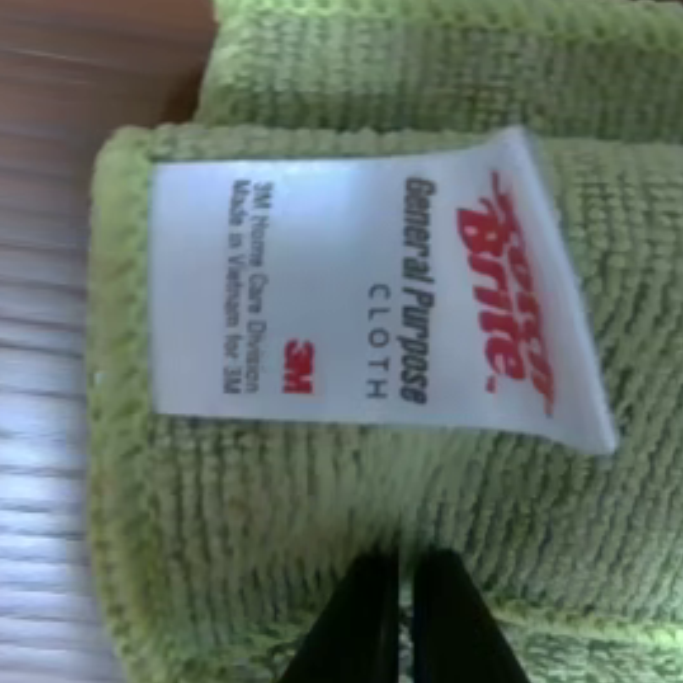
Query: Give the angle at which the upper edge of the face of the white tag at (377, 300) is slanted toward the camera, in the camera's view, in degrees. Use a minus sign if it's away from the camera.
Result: 4
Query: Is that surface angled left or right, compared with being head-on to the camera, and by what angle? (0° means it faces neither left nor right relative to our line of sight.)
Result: Right by 3°
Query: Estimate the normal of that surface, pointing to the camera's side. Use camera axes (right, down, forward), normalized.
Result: (0.02, 0.12, -0.99)
